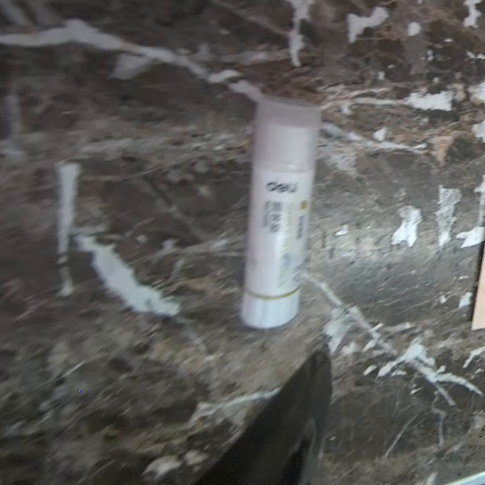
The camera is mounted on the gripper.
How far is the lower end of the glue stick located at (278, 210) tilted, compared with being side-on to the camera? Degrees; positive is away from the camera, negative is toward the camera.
24

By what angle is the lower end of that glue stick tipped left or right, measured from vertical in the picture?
7 degrees left

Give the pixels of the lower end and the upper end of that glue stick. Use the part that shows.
(264, 329) and (292, 100)

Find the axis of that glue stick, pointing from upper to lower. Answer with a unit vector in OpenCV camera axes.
[-0.05, 0.89, 0.46]

